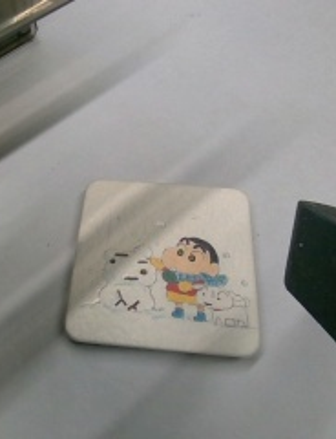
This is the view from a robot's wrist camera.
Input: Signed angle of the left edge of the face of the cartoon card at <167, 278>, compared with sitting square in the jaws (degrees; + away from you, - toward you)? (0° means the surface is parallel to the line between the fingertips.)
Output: 1
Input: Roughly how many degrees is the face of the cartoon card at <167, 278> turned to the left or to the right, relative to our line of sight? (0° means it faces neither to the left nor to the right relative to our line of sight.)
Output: 6 degrees right.
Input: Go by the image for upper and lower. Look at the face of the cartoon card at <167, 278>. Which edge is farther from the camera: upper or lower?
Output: Upper.
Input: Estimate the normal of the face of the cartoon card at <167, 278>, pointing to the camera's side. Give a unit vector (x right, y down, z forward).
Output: x=0.10, y=-0.51, z=-0.85
